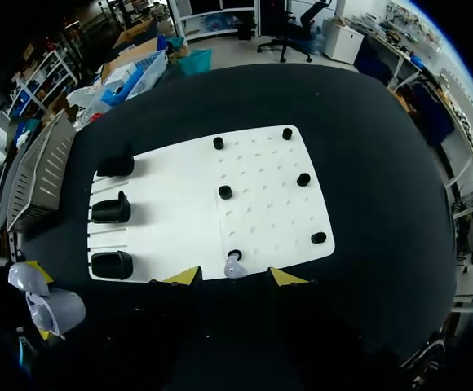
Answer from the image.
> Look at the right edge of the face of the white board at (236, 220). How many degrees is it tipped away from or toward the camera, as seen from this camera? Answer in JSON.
{"direction": "toward", "degrees": 3}
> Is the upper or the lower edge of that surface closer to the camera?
The lower edge.
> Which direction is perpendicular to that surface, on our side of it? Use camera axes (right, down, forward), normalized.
(-0.06, -0.32, -0.94)
